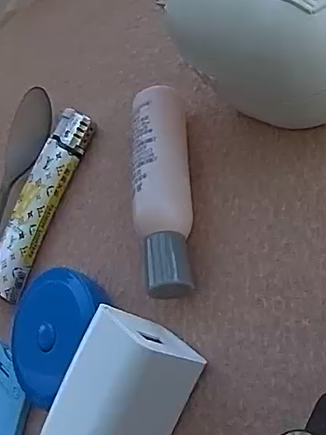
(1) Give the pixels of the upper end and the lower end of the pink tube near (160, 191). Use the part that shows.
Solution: (158, 85) and (171, 297)
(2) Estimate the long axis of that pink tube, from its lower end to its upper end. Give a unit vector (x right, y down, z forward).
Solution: x=-0.08, y=-0.92, z=0.37
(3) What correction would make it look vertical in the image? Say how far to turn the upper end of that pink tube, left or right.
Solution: turn it 3 degrees right
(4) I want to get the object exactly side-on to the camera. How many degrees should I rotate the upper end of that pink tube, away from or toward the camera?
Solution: turn it 26 degrees toward the camera
